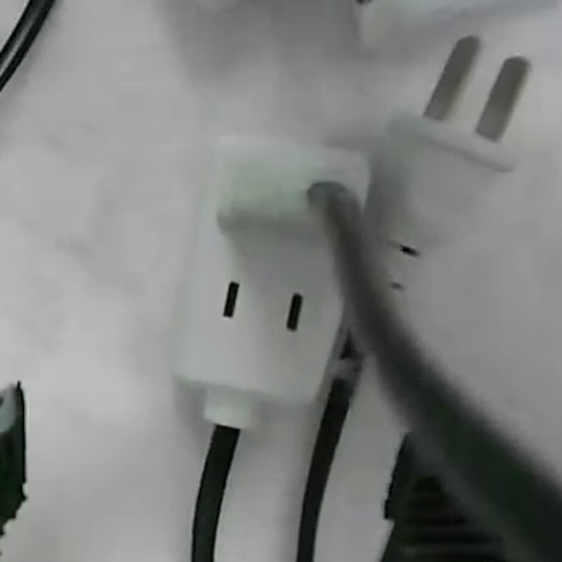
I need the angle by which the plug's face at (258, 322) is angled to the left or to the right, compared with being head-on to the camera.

1° to the right

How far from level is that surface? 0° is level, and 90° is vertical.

1°

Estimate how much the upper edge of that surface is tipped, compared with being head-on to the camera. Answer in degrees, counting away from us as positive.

-6

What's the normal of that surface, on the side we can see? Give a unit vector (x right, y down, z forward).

x=0.05, y=0.05, z=-1.00

